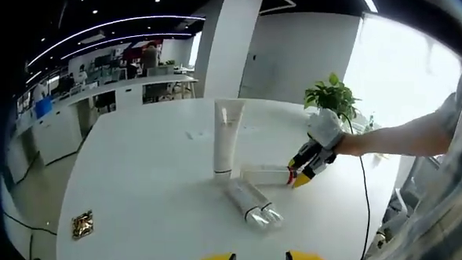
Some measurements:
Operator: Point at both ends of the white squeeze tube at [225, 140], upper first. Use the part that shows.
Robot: [231, 98] and [221, 182]
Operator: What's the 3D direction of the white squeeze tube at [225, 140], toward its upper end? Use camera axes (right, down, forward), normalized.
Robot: (0.12, -0.93, -0.35)
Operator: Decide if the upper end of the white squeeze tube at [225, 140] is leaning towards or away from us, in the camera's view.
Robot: Towards.
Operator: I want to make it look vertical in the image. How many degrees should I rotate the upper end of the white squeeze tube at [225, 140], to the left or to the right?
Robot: Turn it left by 7°.
